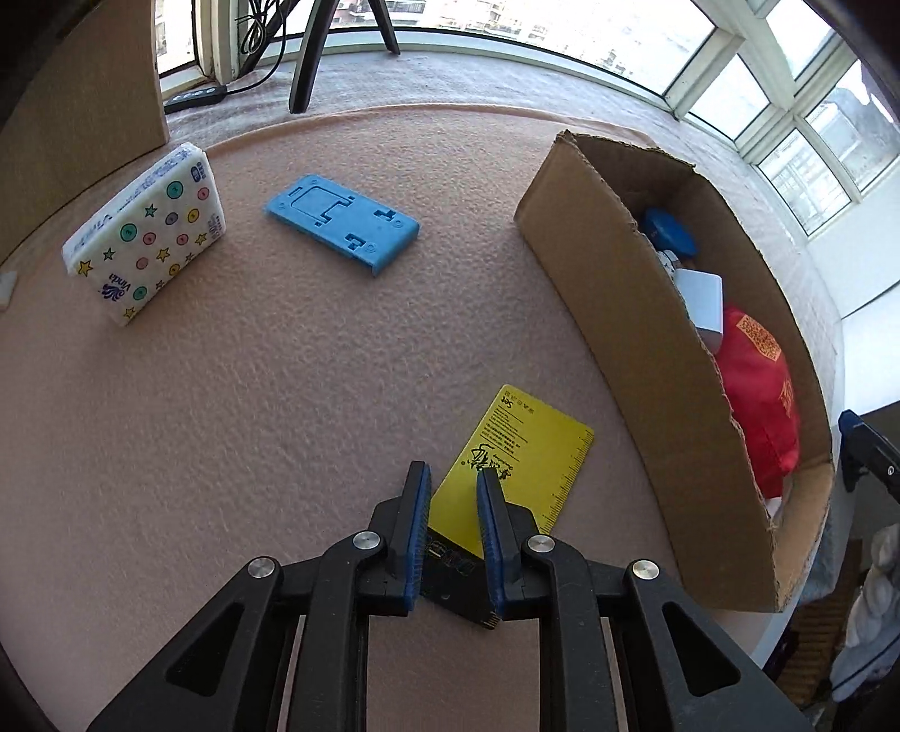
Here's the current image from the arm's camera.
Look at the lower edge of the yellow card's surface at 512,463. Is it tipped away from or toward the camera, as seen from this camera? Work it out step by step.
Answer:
Normal (right, down, forward): (0.21, -0.40, -0.89)
Result: toward
